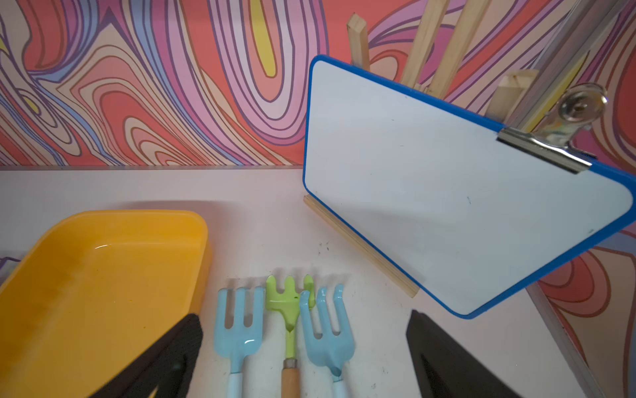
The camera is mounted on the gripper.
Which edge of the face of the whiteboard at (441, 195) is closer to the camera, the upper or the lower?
upper
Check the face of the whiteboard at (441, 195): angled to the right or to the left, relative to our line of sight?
left
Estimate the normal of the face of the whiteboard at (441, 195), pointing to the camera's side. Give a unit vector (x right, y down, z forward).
(-0.70, 0.46, -0.54)
